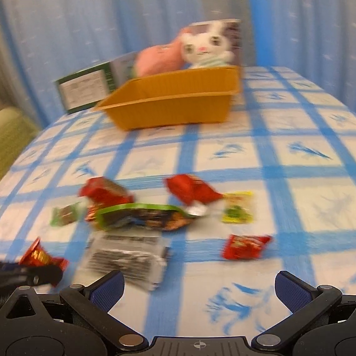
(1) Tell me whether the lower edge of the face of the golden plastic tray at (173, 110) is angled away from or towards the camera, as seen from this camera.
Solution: Away.
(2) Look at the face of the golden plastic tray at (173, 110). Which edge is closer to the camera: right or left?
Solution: The right edge.
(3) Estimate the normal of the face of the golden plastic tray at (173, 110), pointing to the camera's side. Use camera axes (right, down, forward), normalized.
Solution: [-0.12, 0.85, -0.51]
